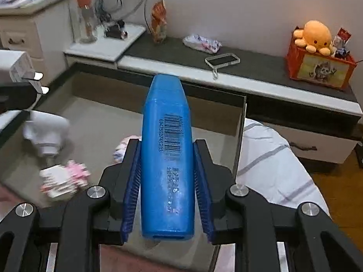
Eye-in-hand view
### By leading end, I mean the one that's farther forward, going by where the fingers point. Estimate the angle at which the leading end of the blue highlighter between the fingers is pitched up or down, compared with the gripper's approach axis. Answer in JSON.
{"direction": "up", "degrees": 32}

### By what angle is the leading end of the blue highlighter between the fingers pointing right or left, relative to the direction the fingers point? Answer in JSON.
{"direction": "right", "degrees": 1}

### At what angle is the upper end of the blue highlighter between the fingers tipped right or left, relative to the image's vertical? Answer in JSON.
{"direction": "none", "degrees": 0}

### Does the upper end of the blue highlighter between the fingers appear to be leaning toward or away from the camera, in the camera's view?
away

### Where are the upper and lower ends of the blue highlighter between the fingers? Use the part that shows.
(x=167, y=74) and (x=166, y=240)

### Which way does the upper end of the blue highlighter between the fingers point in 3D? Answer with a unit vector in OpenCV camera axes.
x=-0.03, y=-0.85, z=0.52

